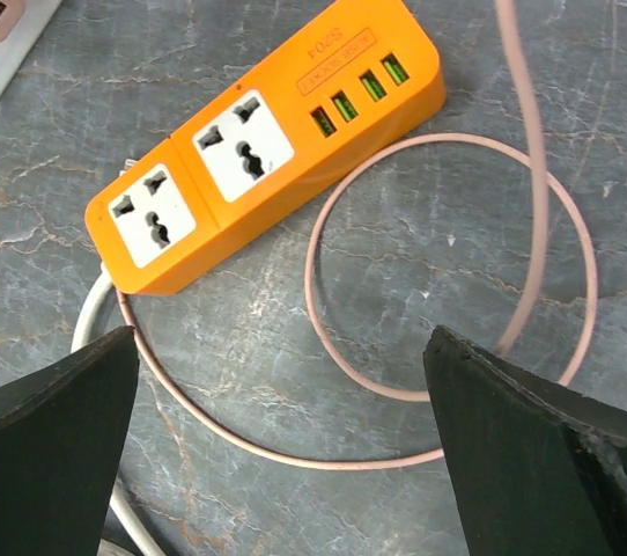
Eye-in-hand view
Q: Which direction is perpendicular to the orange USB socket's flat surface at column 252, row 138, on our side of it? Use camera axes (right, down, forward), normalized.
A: (-0.28, -0.02, -0.96)
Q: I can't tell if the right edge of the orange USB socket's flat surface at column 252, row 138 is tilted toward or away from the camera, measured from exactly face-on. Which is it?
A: toward the camera
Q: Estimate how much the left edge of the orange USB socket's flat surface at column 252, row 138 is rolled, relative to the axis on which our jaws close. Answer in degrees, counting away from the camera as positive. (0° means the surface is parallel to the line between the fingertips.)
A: 19
